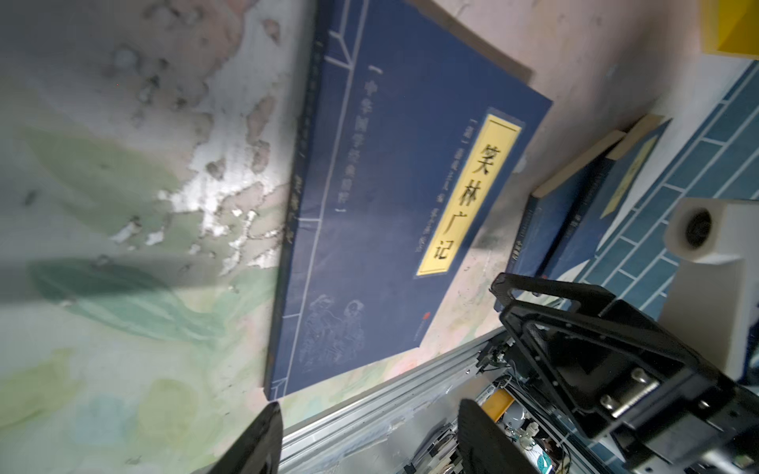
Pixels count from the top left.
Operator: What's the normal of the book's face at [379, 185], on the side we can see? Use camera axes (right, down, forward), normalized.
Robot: x=0.54, y=0.53, z=-0.65
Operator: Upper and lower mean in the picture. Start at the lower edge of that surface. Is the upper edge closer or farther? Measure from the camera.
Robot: Closer
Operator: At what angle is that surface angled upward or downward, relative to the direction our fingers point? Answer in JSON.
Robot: {"direction": "down", "degrees": 16}
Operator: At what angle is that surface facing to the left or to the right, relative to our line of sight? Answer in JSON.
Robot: {"direction": "right", "degrees": 37}
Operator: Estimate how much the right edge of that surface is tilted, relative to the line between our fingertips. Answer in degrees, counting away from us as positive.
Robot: 31
